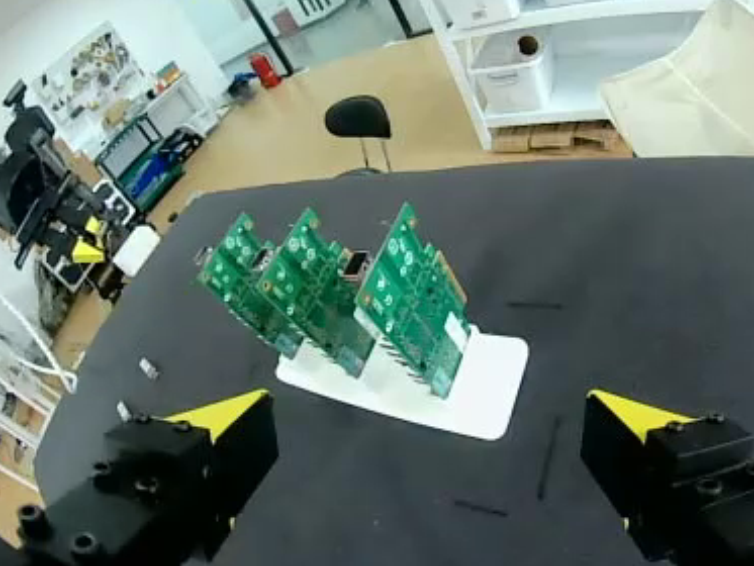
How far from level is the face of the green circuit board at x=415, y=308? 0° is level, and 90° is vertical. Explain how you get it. Normal (right, down, forward): [0.78, 0.09, -0.62]
Up: [-0.46, -0.61, -0.65]
Result: 89 degrees
